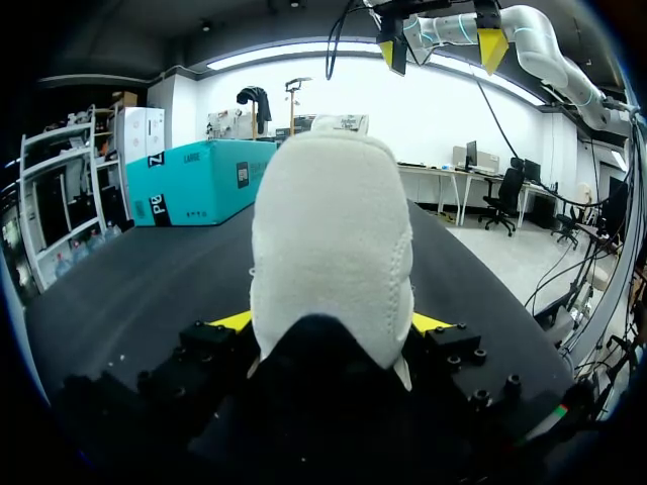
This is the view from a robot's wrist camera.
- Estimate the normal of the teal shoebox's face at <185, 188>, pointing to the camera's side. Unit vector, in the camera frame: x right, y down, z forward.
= [-0.06, 0.42, -0.90]
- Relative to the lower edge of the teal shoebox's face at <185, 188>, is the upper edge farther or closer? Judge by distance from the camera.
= closer
